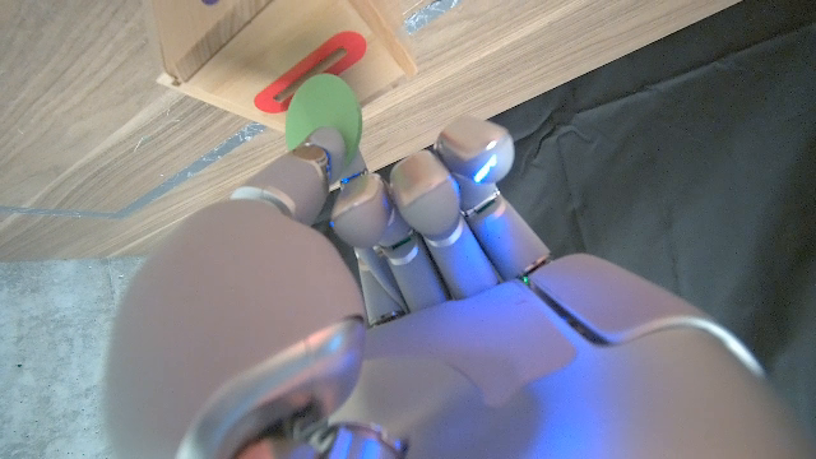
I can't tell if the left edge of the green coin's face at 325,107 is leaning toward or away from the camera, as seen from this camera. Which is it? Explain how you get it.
Normal (right, down, forward): (-0.42, -0.10, -0.90)
Result: away from the camera
